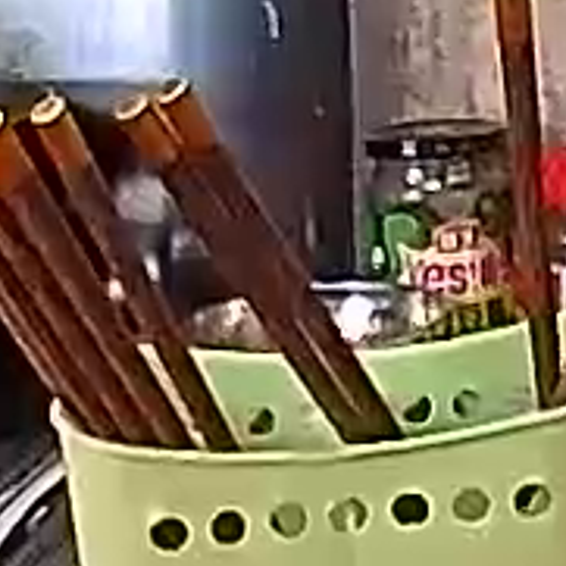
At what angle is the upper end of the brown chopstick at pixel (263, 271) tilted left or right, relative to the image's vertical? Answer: left by 33 degrees
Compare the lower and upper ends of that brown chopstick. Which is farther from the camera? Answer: lower
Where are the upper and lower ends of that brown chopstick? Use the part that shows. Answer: (148, 95) and (380, 449)
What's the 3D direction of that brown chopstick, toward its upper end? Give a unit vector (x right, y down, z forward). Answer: (-0.44, -0.67, -0.59)
